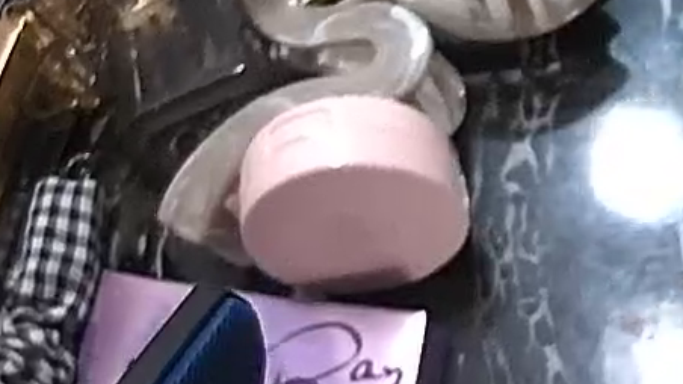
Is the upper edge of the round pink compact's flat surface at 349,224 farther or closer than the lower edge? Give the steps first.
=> Normal (right, down, forward): [0.05, 0.78, -0.62]
Result: Closer.
